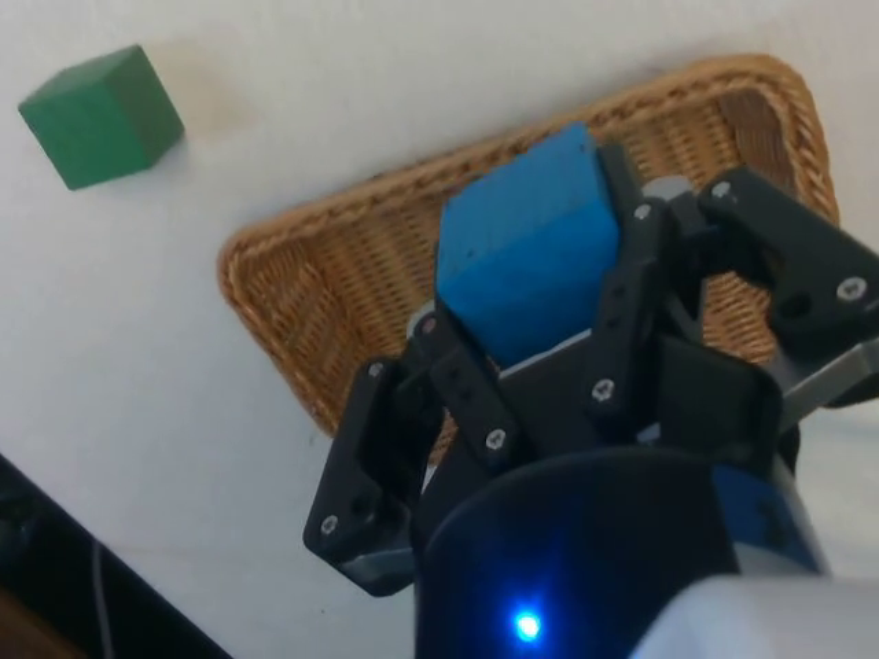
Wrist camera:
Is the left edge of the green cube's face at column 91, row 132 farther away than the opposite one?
Yes
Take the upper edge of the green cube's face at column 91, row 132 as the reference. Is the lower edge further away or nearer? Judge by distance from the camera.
Further away
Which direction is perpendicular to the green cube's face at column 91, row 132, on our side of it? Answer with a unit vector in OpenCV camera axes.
(-0.09, 0.61, -0.79)
